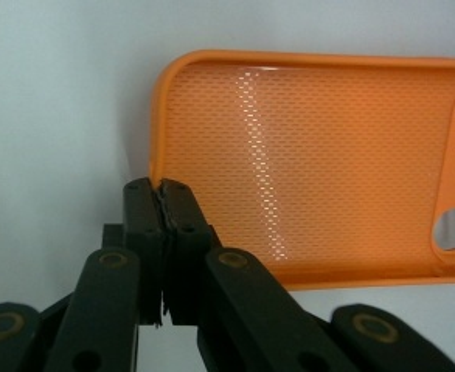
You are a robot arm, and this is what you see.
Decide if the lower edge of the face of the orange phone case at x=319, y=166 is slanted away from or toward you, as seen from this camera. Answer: Away from me
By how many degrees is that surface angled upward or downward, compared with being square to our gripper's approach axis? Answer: 2 deg upward
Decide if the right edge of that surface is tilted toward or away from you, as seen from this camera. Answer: Away from me
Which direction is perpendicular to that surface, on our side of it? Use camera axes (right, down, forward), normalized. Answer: (0.39, 0.27, -0.88)
